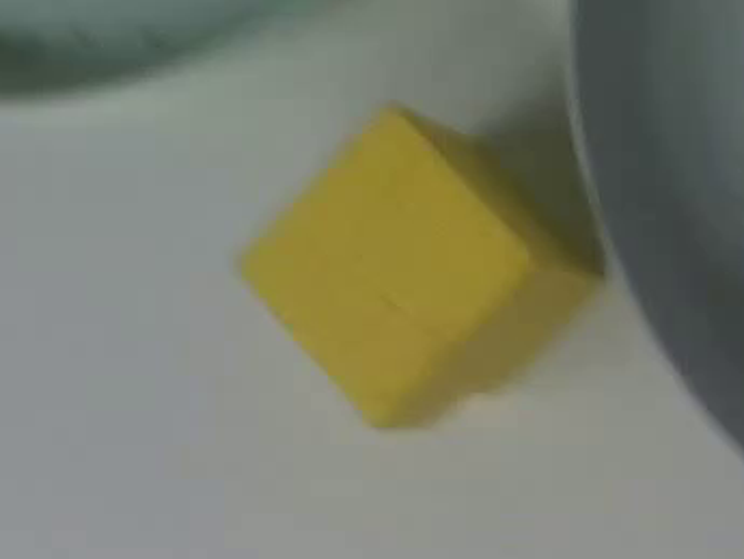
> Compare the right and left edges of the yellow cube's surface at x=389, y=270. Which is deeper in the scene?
the left edge
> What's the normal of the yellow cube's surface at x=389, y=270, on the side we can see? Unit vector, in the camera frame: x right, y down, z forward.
(-0.39, -0.12, -0.91)
